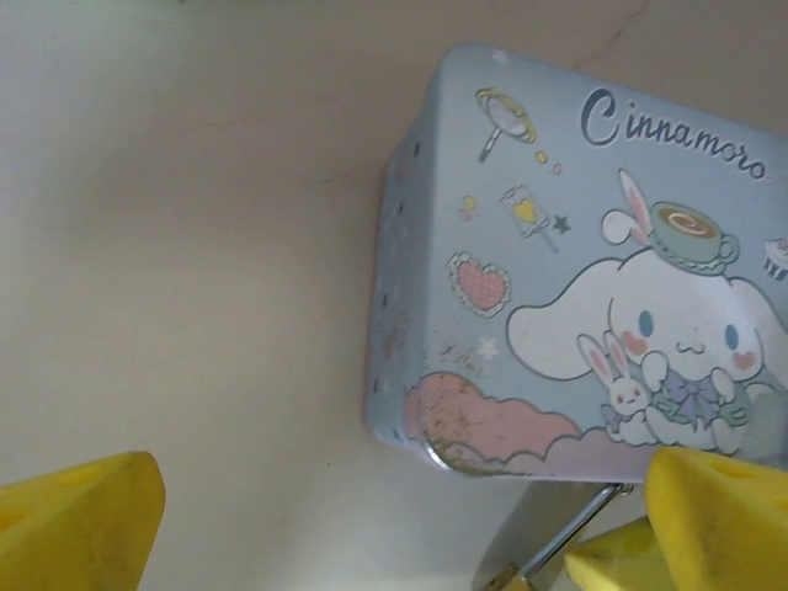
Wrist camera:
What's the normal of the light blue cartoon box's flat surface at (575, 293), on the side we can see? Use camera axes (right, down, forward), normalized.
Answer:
[0.30, -0.20, -0.93]
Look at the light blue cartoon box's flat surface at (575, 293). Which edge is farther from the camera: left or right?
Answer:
The right edge
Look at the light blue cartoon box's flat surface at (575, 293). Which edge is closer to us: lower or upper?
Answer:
The lower edge
